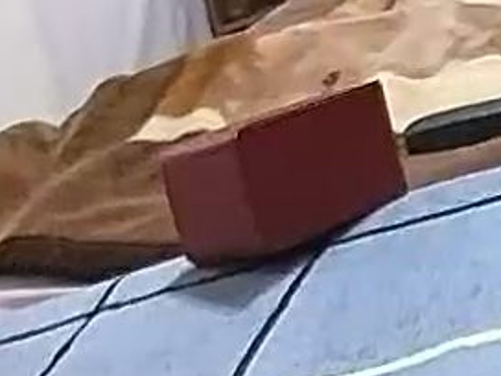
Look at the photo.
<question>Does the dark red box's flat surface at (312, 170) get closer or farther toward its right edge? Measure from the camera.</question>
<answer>Farther.</answer>
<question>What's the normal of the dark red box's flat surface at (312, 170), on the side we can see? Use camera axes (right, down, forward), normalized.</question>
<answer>x=0.47, y=-0.08, z=-0.88</answer>
